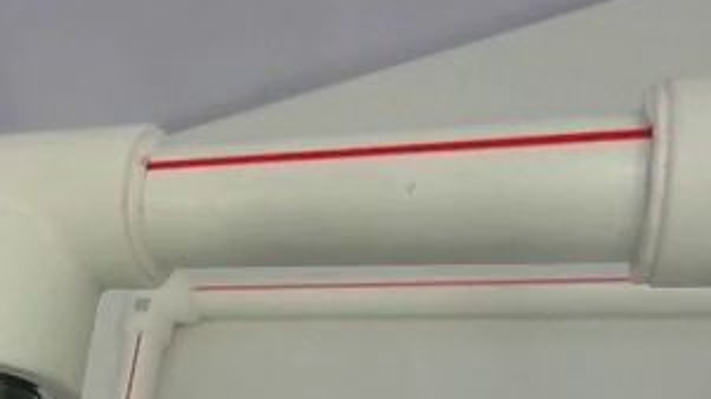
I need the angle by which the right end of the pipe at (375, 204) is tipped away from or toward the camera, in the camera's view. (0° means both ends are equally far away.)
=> 7° toward
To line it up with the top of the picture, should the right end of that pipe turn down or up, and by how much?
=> Turn it 3° down
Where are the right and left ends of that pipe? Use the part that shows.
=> (646, 192) and (139, 215)
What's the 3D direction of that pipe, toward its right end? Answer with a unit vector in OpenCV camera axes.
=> (0.99, -0.02, -0.14)
